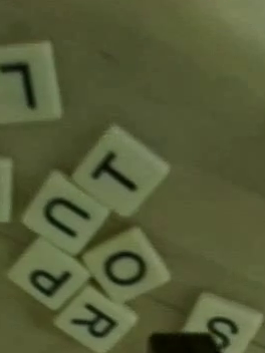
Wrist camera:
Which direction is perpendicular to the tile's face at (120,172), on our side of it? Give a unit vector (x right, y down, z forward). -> x=-0.08, y=0.41, z=-0.91
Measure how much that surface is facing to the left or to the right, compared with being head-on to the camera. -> Left by 6 degrees
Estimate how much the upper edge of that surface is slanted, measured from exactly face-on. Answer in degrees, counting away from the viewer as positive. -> -24
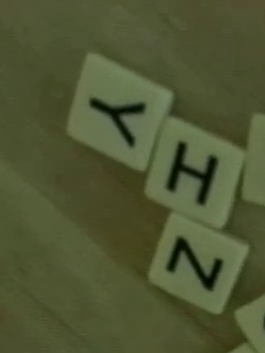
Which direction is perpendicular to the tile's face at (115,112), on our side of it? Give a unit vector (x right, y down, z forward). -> x=-0.45, y=0.15, z=-0.88
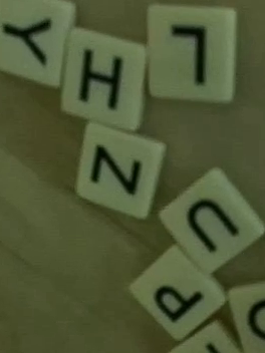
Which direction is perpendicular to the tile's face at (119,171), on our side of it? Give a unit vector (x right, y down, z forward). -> x=-0.38, y=0.23, z=-0.90
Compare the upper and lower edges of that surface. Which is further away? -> Lower
